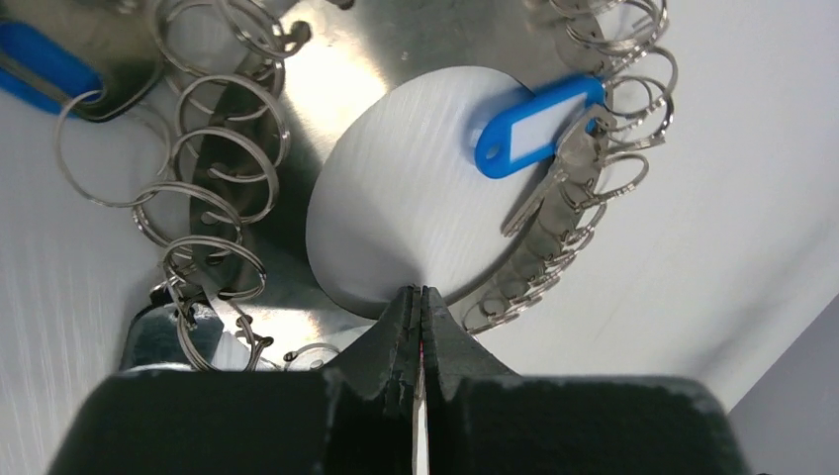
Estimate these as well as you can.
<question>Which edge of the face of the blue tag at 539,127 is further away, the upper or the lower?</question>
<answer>the lower edge</answer>
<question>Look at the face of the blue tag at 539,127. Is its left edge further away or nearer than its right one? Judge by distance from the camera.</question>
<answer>nearer</answer>
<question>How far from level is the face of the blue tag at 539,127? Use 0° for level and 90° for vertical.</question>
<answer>4 degrees</answer>
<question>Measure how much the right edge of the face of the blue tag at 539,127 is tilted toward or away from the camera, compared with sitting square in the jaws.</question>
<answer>32 degrees away from the camera</answer>
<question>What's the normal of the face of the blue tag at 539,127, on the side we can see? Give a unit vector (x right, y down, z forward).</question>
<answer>[0.51, 0.52, -0.68]</answer>
